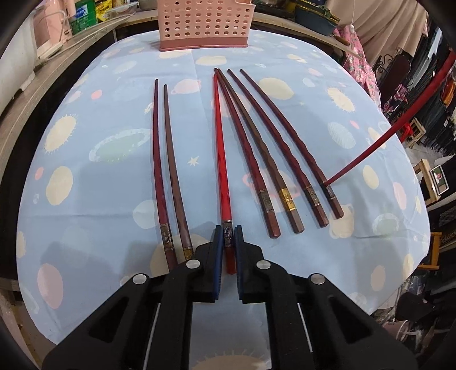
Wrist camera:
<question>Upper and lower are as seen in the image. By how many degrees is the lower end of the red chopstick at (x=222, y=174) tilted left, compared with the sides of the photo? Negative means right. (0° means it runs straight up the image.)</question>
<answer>-5</answer>
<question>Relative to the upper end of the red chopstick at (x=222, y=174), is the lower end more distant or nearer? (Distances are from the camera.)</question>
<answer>nearer</answer>
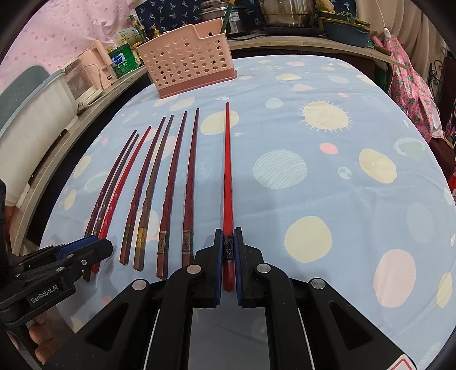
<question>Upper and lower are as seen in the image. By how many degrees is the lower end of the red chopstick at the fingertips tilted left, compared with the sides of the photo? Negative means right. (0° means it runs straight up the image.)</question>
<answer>-1</answer>
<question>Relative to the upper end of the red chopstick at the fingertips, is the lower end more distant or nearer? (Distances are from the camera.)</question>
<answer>nearer</answer>
